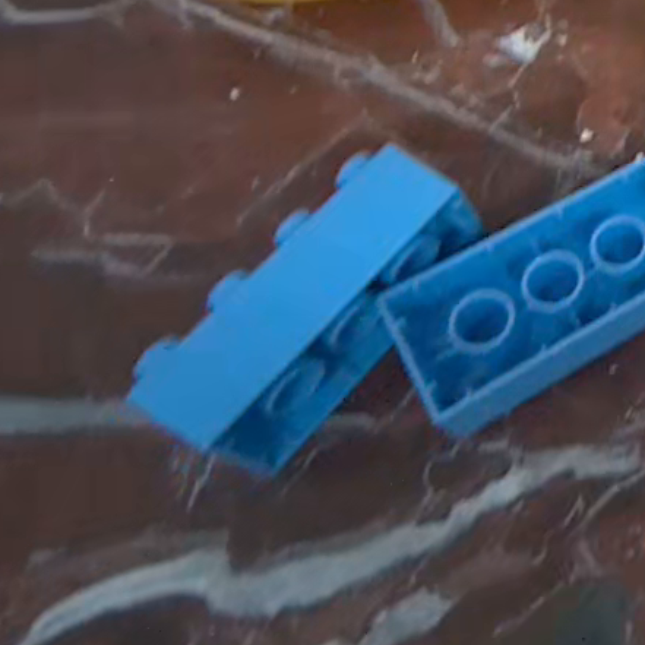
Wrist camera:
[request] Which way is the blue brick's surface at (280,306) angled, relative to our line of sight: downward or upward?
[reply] up
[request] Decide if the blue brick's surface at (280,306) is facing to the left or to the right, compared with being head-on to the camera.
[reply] left
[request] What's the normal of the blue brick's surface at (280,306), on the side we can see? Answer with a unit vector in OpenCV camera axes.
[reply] x=-0.33, y=-0.31, z=-0.89
